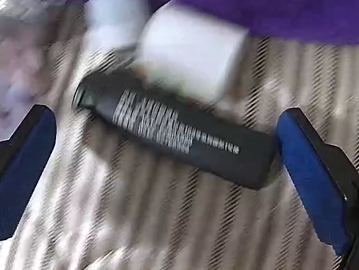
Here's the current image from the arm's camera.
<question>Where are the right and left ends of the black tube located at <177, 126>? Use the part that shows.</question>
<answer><274, 172> and <83, 75></answer>
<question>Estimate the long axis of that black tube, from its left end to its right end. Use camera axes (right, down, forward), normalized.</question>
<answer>[0.87, 0.46, -0.19]</answer>
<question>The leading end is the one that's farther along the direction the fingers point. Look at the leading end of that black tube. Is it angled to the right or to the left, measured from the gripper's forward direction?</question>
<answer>To the left</answer>
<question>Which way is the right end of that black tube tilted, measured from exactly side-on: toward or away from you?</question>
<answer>Toward me</answer>
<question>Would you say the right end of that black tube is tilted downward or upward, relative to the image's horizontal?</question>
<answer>Downward</answer>
